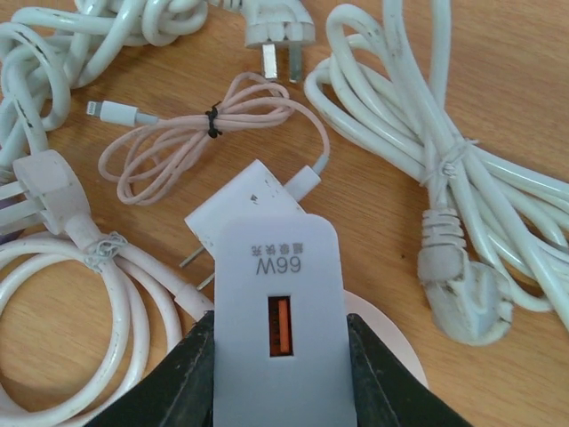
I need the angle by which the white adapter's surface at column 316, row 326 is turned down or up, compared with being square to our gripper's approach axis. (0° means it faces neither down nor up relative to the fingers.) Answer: 40 deg up
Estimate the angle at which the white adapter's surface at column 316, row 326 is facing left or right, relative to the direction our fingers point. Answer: 2 deg right
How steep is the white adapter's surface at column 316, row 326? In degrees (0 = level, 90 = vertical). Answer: 4 deg
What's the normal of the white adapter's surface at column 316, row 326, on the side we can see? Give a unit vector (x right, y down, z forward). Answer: x=0.03, y=-0.23, z=-0.97
